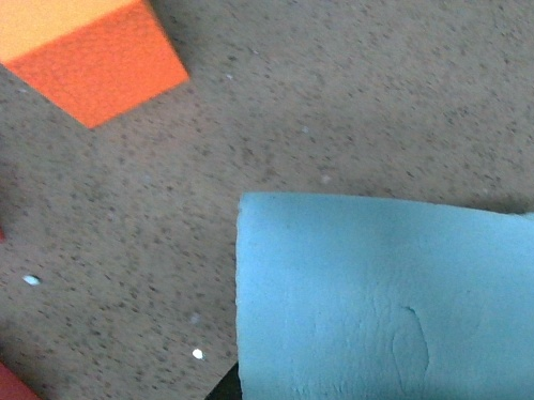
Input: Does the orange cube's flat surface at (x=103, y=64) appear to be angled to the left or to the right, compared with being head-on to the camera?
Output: right
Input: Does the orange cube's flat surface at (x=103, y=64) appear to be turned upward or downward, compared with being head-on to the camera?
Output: down
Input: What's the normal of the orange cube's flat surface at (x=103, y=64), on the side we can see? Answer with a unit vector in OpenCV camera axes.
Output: [0.45, 0.85, -0.28]
